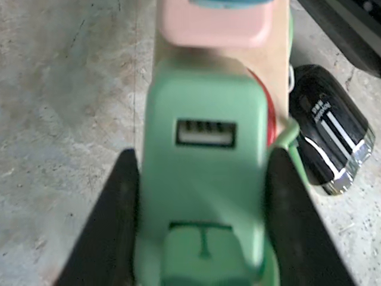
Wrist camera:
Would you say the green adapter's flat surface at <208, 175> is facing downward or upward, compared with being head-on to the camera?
Downward
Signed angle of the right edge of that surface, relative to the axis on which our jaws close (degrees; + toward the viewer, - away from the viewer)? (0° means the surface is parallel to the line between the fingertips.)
-4
